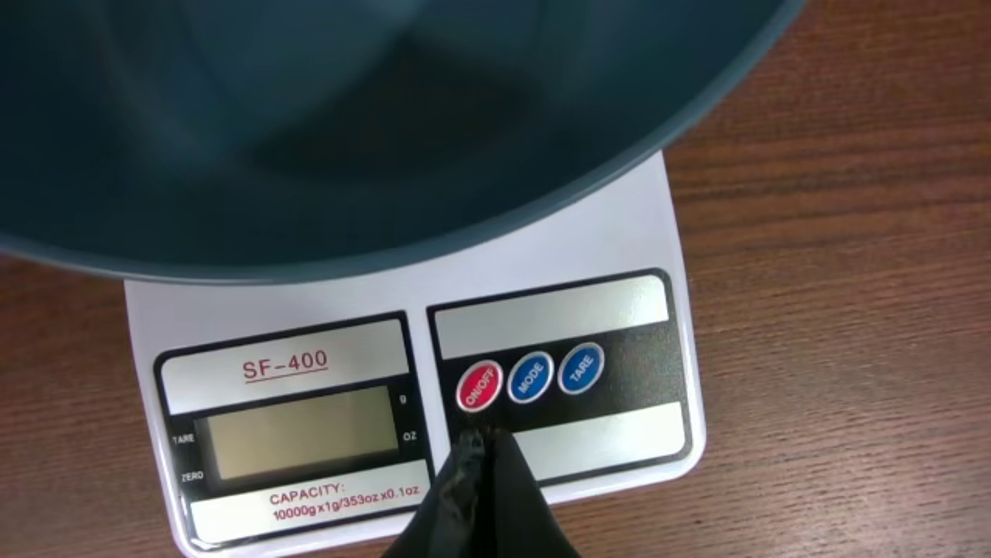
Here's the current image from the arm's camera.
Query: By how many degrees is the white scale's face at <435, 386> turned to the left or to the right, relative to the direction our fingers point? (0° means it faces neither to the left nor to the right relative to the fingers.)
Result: 4° right
